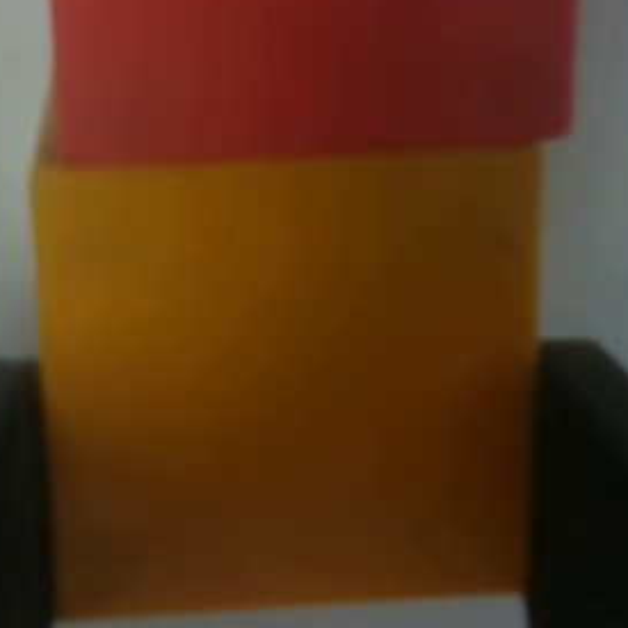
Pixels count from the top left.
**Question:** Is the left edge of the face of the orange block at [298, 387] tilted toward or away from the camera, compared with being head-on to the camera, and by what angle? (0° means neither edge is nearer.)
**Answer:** 7 deg toward the camera

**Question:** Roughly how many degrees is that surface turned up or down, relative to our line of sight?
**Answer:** 25 deg down

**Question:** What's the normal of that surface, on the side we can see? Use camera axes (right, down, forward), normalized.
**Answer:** [0.12, 0.38, -0.92]

